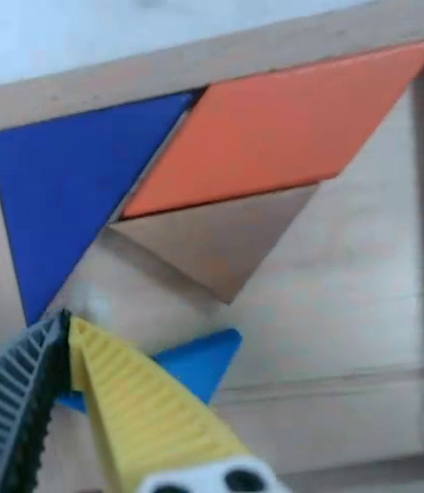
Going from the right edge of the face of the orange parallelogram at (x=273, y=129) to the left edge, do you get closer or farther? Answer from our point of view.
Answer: closer
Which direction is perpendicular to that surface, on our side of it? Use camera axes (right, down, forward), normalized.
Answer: x=0.17, y=0.15, z=-0.97
